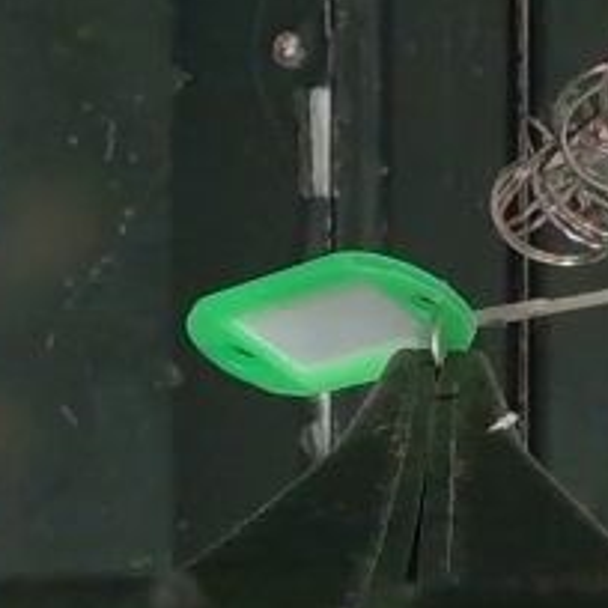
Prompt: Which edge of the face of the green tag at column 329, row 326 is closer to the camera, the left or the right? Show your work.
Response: Normal (right, down, forward): (-0.41, 0.73, -0.54)
Result: the right edge

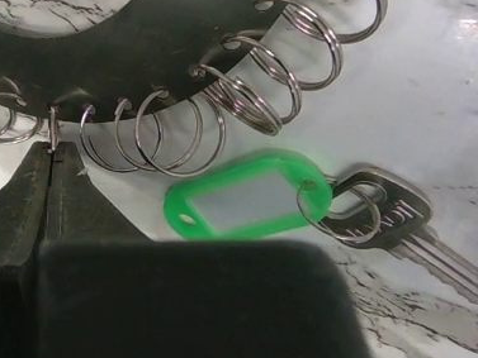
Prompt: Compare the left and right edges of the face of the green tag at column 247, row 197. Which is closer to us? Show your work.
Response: Normal (right, down, forward): (-0.26, 0.61, -0.75)
Result: the right edge

